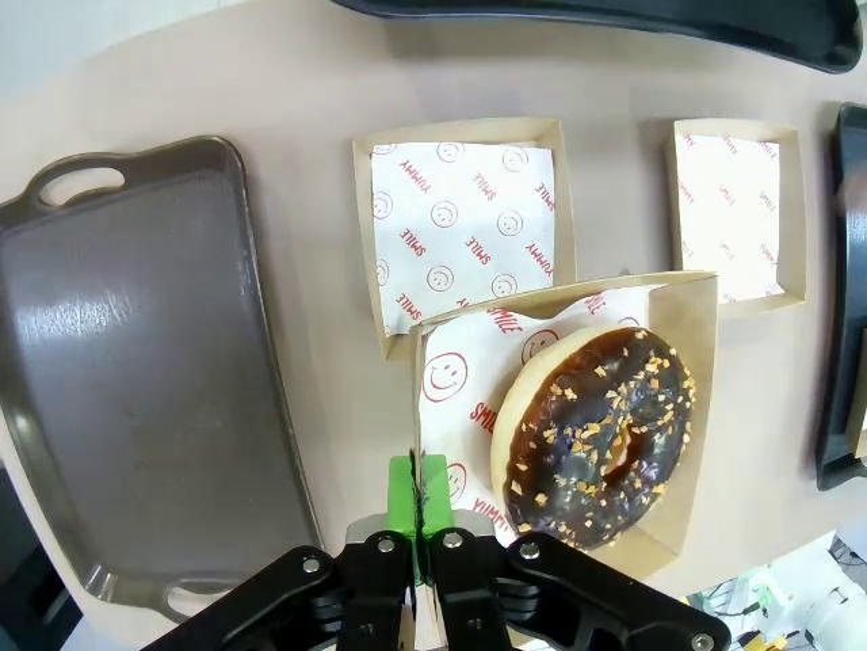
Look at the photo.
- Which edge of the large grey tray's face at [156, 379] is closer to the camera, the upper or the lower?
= Upper.
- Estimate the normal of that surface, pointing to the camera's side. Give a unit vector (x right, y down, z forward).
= [0.05, 0.23, -0.97]
